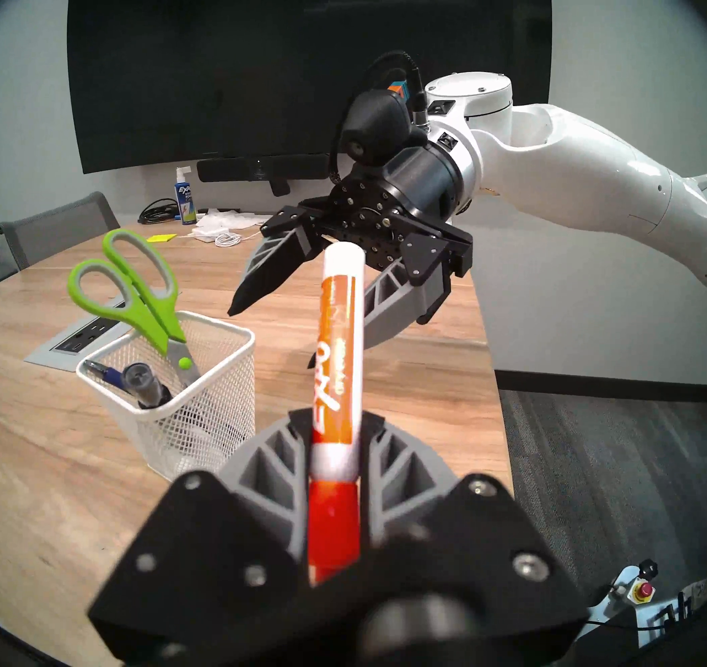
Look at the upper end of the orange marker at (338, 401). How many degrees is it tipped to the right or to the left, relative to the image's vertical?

Right by 2 deg.

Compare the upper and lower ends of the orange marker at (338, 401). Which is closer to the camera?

Lower.

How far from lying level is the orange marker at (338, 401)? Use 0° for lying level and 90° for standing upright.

39 deg.

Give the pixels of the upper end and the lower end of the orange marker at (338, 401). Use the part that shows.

(345, 242) and (331, 581)

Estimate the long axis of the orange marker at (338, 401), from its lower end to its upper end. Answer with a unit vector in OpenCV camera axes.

x=0.03, y=-0.94, z=0.34

